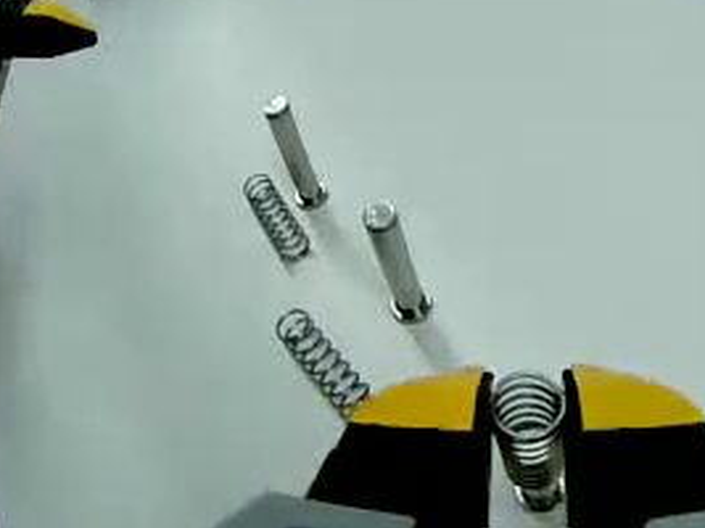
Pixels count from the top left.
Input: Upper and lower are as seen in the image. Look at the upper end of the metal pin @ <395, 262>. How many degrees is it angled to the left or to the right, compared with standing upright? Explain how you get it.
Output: Ends: upper <375, 202>; lower <417, 322>
Axis, lower to upper (right, down, forward): [-0.25, -0.58, -0.77]
Up: [-0.26, -0.58, -0.77]
Result: right by 1 degree
